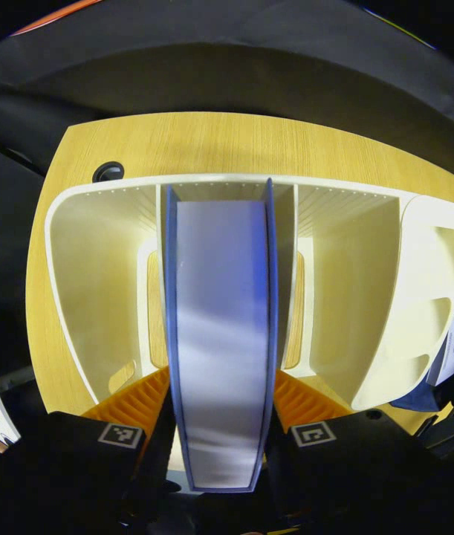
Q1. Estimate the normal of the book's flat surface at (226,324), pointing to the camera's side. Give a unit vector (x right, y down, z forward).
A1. (-0.01, -0.06, -1.00)

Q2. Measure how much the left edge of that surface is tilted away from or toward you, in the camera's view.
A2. Away from me by 1 deg

